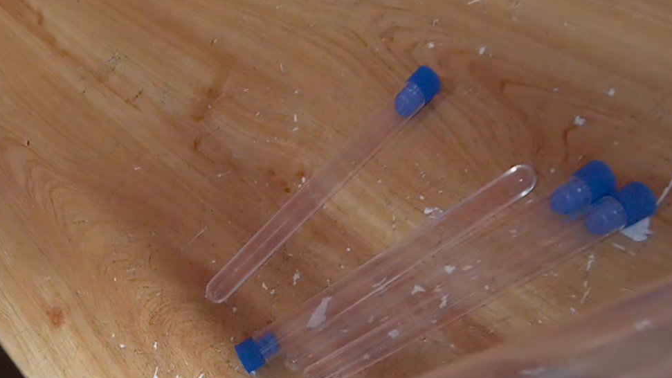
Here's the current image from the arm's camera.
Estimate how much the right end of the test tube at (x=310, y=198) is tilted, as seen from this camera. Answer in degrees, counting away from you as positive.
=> 16
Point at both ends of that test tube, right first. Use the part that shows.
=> (x=436, y=73) and (x=207, y=299)
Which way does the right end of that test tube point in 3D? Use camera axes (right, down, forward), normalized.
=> [0.72, -0.63, 0.30]
